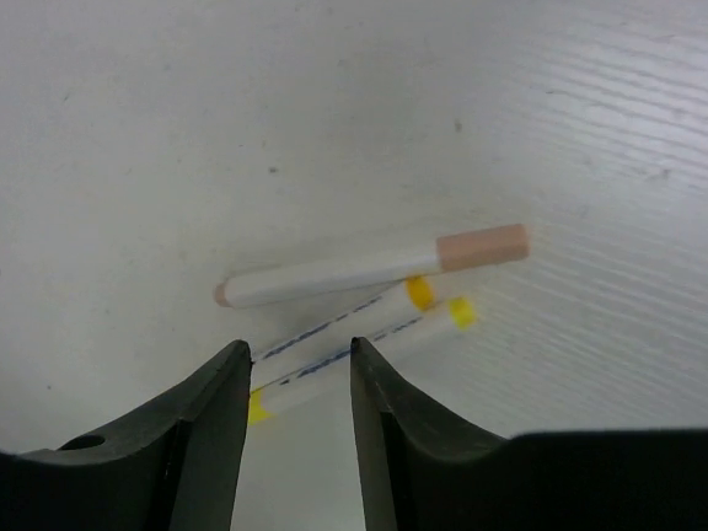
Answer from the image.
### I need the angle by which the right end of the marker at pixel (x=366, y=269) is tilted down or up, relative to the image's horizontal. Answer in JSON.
{"direction": "up", "degrees": 10}

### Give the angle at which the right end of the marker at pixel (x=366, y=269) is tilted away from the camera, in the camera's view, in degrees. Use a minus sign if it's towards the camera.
-15

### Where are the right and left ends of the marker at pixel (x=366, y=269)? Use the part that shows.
(x=528, y=241) and (x=214, y=296)

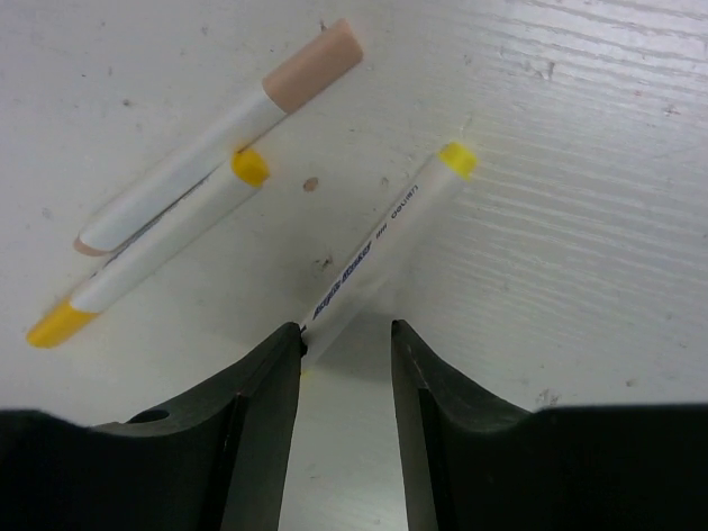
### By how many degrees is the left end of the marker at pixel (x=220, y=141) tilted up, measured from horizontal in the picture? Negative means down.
-38

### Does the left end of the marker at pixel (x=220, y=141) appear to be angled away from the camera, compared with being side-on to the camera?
yes

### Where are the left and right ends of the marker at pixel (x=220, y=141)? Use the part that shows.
(x=80, y=252) and (x=355, y=35)

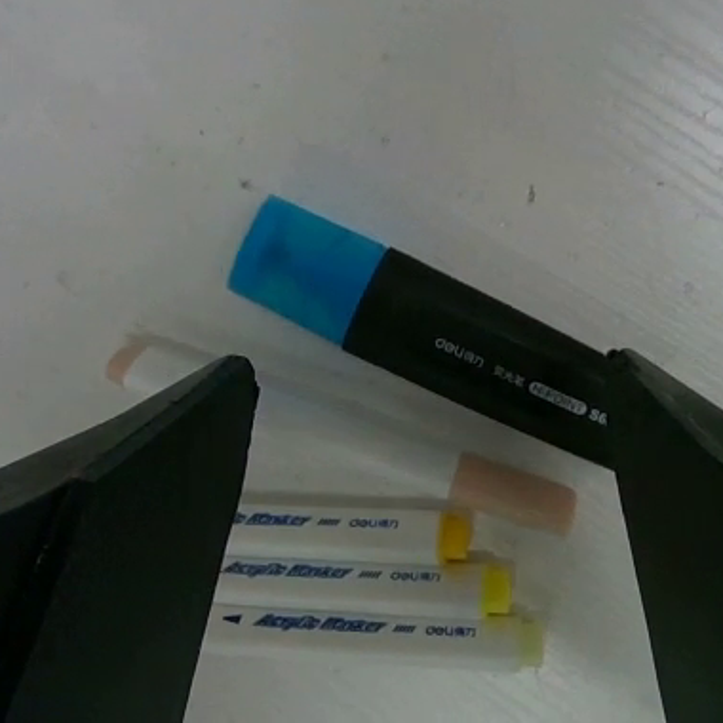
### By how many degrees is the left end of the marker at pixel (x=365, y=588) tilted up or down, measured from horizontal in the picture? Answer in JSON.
{"direction": "up", "degrees": 4}

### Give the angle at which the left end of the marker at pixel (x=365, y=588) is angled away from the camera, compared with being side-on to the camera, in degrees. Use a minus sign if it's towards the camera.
15

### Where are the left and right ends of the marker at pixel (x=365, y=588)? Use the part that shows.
(x=216, y=578) and (x=510, y=597)

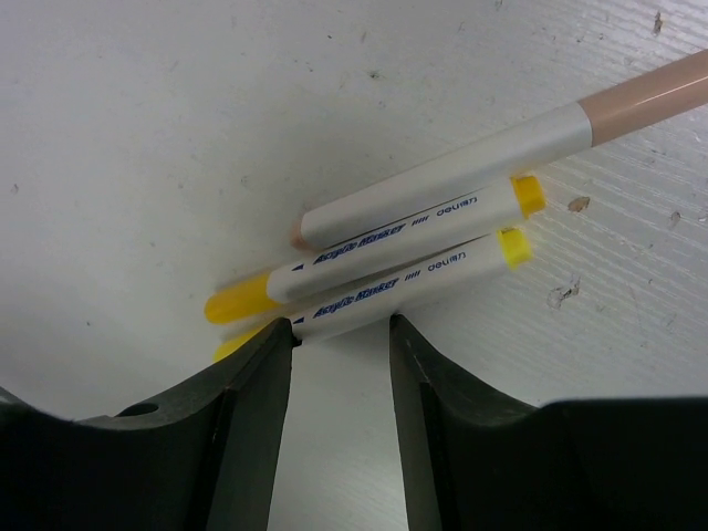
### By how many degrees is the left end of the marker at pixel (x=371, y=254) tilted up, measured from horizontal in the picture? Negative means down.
-21

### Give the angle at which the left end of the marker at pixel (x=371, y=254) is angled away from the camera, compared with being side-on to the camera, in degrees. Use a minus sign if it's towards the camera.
21

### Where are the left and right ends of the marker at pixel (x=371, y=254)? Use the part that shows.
(x=206, y=316) and (x=541, y=189)

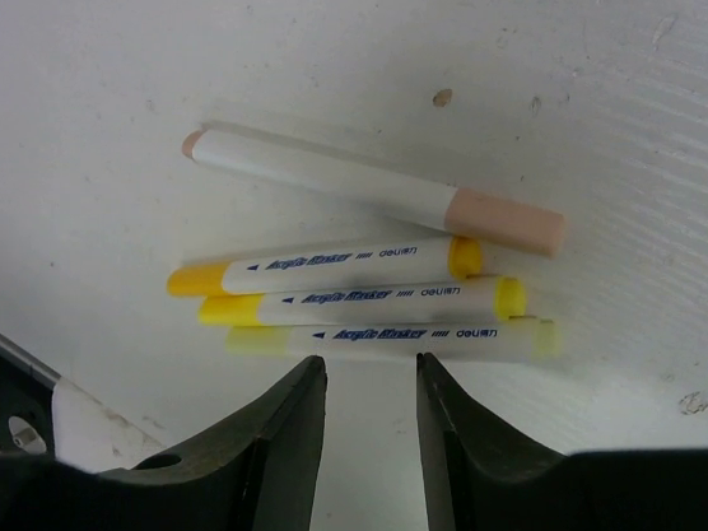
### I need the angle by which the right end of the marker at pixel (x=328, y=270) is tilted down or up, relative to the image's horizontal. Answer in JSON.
{"direction": "up", "degrees": 5}

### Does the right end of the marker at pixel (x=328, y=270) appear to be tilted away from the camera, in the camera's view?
no

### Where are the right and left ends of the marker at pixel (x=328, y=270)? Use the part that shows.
(x=481, y=256) and (x=166, y=284)

